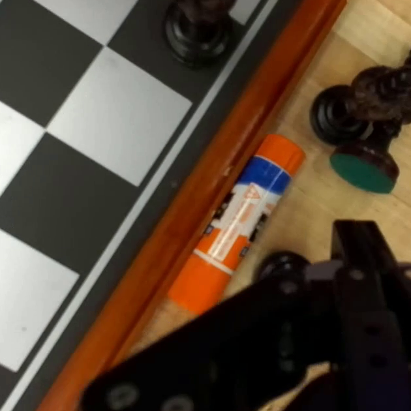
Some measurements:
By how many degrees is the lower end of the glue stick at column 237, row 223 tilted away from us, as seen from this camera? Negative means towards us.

-4

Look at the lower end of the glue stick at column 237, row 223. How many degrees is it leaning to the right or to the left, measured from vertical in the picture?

left by 31°

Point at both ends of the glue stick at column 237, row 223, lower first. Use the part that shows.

column 185, row 309 and column 288, row 139

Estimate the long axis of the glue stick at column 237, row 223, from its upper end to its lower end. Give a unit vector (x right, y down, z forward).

[-0.52, 0.85, -0.06]

